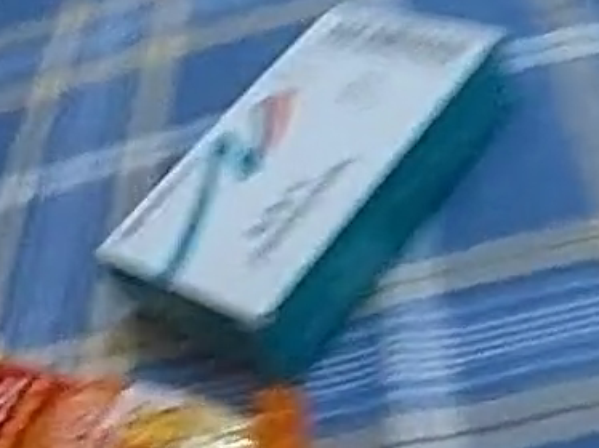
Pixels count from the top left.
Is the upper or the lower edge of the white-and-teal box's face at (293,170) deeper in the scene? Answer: Upper.
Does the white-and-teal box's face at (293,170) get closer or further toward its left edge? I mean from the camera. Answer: Further.
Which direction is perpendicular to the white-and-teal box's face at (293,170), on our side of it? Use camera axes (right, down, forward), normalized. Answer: x=-0.31, y=-0.68, z=-0.67
